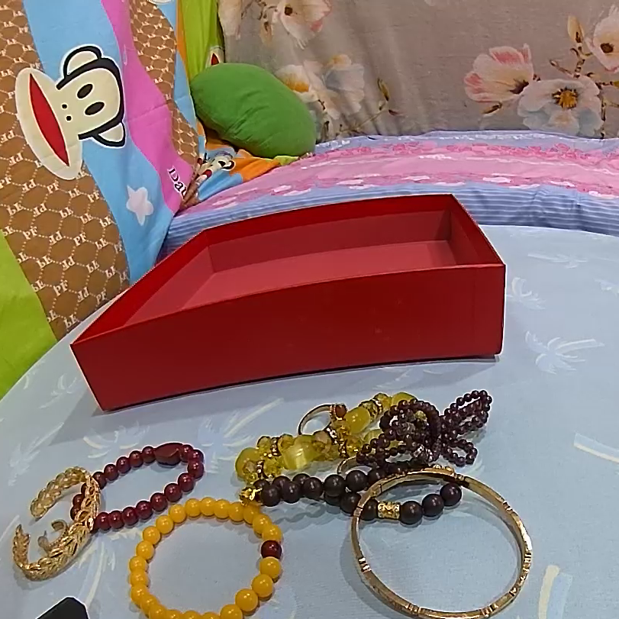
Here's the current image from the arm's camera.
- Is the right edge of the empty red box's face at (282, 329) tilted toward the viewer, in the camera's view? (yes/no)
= yes
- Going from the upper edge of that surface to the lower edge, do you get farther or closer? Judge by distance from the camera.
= farther
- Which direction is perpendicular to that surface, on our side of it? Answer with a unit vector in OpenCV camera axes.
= (-0.13, 0.43, -0.89)
